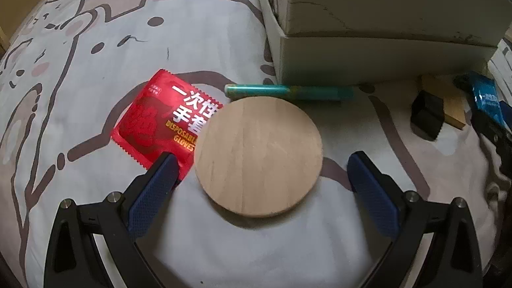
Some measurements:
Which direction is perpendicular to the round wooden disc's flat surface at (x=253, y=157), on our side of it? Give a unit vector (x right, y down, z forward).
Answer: [-0.08, -0.39, -0.92]
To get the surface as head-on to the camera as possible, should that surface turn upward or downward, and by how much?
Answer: turn it down by 19°
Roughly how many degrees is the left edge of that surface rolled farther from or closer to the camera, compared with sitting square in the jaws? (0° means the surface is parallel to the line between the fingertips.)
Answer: farther by 4°
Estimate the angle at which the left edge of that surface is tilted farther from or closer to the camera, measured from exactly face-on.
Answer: farther by 6°
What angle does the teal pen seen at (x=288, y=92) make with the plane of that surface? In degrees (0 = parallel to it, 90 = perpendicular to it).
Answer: 3°
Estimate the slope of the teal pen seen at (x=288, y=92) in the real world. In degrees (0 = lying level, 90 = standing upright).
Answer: 0°
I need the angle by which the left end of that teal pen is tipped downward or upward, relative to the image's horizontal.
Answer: up by 2°
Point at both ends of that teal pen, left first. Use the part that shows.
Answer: (x=224, y=89) and (x=352, y=94)
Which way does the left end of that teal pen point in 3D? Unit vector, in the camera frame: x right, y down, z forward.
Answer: [-1.00, -0.05, 0.06]
